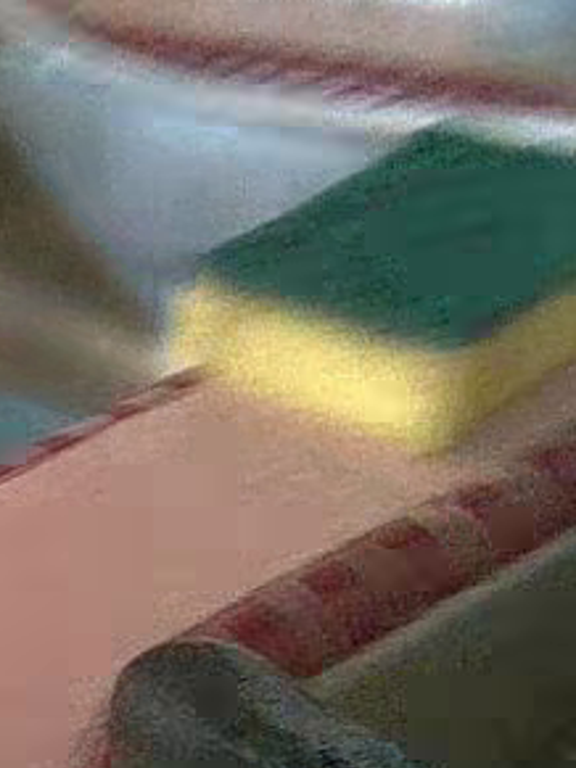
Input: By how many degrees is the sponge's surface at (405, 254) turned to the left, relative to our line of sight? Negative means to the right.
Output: -4
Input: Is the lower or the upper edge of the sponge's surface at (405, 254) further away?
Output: the upper edge
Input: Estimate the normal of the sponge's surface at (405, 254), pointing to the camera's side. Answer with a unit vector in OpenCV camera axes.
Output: [0.00, -0.84, -0.55]
